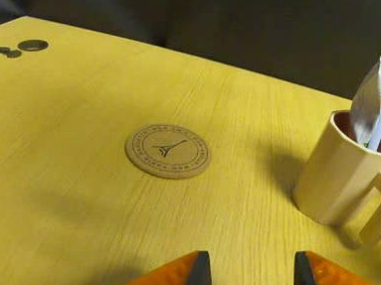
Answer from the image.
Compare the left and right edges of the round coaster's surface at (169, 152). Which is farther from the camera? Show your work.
Normal (right, down, forward): (0.20, -0.76, -0.62)
Result: The right edge
